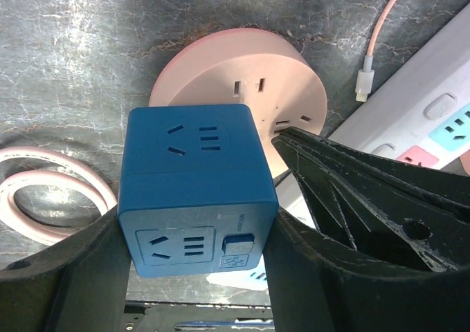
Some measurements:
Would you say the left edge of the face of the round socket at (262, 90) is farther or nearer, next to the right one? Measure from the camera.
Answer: nearer
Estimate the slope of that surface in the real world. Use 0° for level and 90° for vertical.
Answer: 3 degrees
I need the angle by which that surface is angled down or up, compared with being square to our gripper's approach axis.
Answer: 5 degrees up
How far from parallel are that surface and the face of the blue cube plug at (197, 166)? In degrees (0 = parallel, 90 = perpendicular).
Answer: 87 degrees
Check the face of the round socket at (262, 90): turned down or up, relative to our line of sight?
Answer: down
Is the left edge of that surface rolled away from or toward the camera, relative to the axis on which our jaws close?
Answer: toward the camera
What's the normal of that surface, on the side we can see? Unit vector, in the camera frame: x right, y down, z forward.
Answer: x=0.25, y=0.70, z=-0.67
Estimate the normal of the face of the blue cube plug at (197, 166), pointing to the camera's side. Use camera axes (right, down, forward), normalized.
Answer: x=0.11, y=-0.67, z=-0.74
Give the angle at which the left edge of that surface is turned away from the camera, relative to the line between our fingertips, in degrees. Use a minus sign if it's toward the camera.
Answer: -2
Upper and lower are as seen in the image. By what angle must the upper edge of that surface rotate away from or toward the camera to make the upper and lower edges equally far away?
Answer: turn it 42 degrees toward the camera
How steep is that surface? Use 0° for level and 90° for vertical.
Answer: 86 degrees
